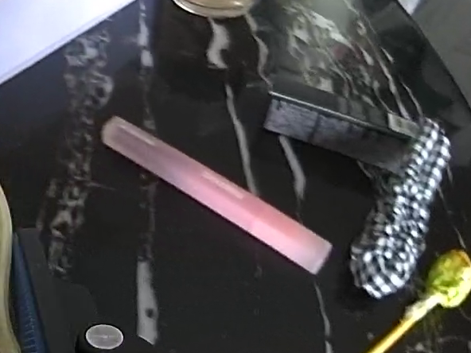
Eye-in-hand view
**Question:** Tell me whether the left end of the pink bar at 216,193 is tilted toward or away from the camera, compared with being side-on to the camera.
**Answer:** Away.

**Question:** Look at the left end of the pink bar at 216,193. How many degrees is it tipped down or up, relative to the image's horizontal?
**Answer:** 32 deg up.

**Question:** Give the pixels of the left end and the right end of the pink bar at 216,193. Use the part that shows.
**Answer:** 104,126 and 325,263

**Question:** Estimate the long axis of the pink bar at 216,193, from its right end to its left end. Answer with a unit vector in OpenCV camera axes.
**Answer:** [-0.86, -0.49, 0.15]

